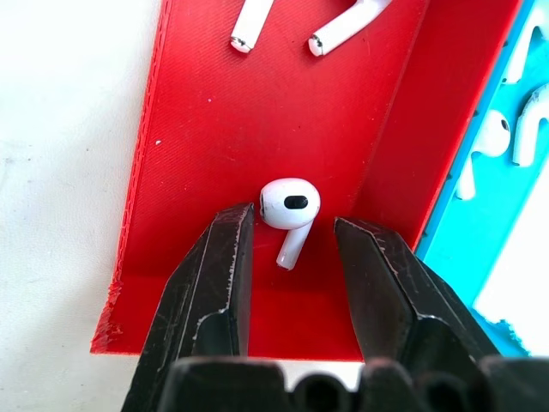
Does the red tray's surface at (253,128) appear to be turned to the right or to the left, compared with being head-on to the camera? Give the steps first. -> Normal (right, down, forward): x=0.27, y=0.31, z=-0.91
Result: to the right
